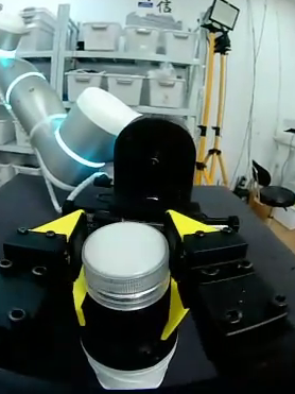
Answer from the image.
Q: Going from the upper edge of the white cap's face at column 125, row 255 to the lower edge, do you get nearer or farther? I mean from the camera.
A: Nearer.
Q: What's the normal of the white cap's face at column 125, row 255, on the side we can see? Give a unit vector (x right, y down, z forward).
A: [0.04, -0.81, -0.58]
